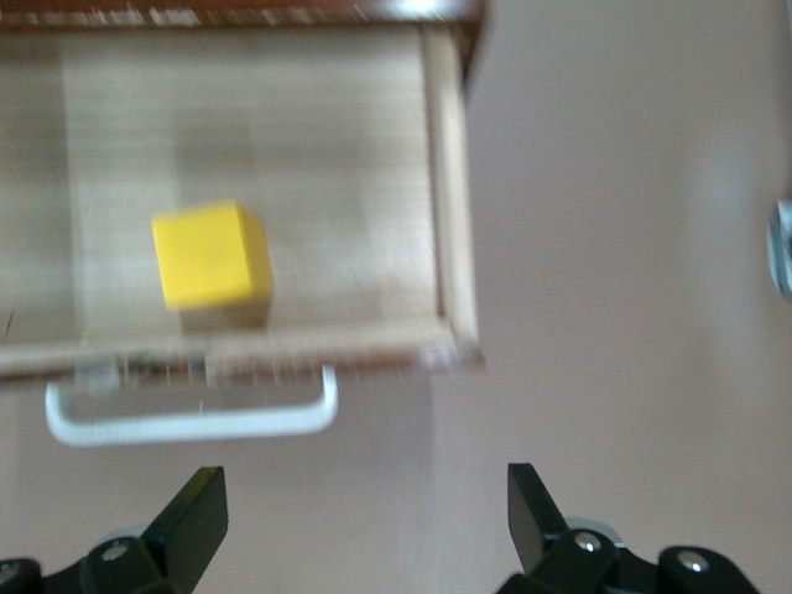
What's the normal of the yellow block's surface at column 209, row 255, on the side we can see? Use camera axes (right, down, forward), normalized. x=-0.01, y=-0.07, z=-1.00
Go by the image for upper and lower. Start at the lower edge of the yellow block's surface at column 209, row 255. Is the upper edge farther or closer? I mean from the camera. Farther
